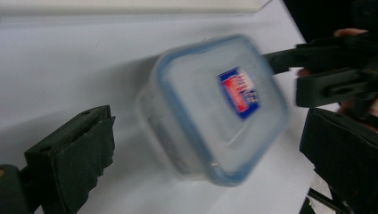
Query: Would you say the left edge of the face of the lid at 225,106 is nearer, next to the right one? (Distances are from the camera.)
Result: yes
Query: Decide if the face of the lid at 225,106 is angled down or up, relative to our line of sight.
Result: up
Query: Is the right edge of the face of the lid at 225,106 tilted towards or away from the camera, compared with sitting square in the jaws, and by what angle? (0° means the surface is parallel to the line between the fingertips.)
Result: 33° away from the camera
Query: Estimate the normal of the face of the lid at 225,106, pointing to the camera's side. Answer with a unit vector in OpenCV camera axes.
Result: (0.54, -0.32, -0.78)
